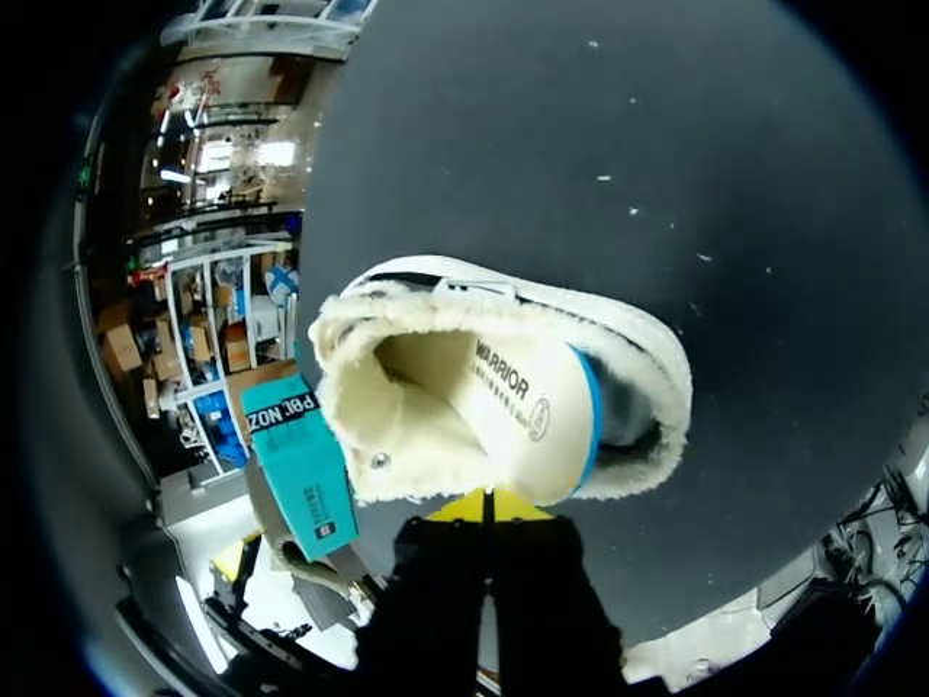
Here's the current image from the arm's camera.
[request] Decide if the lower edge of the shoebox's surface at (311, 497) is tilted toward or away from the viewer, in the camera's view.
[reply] Away.
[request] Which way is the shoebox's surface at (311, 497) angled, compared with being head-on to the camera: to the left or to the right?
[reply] Right.
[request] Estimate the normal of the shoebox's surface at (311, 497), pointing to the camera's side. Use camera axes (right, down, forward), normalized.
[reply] x=0.69, y=0.41, z=-0.59
